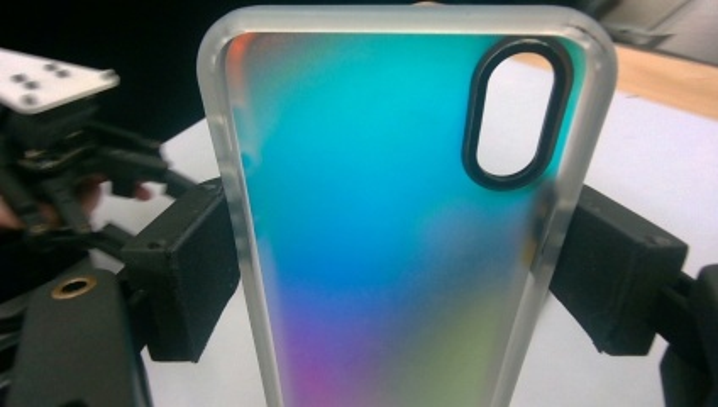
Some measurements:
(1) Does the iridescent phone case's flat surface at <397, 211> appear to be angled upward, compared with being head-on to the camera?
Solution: No.
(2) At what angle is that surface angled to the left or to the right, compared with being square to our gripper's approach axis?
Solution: 2 deg left.
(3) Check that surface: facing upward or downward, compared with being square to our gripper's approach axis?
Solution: Down.
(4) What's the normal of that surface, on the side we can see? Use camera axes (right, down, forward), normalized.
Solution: (-0.02, 0.44, -0.90)
